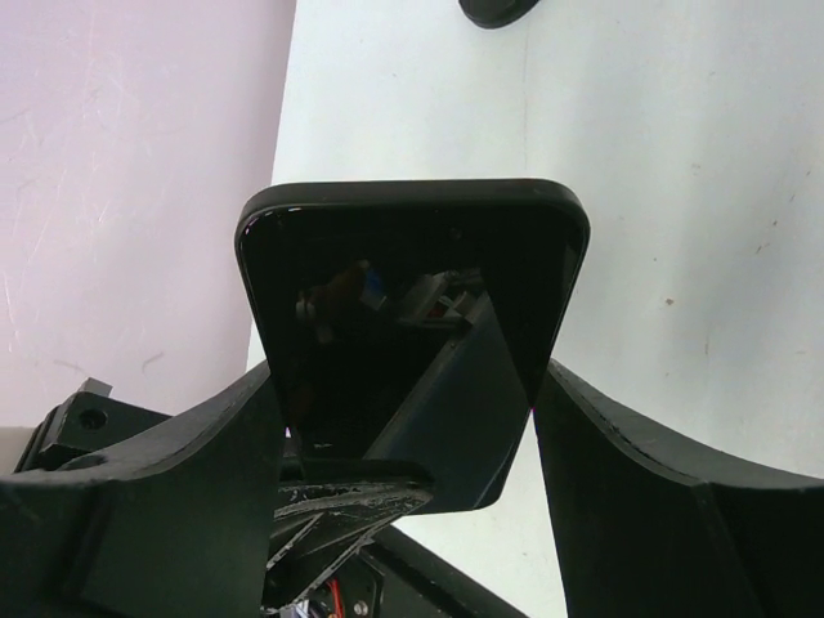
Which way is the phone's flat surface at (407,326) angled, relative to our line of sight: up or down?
down
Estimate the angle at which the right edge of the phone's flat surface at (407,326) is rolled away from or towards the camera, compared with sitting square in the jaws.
away from the camera by 4°
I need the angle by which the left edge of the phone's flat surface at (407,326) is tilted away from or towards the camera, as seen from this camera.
towards the camera by 4°
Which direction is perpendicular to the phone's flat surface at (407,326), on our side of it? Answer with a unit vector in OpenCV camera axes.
(0.05, 0.71, -0.70)
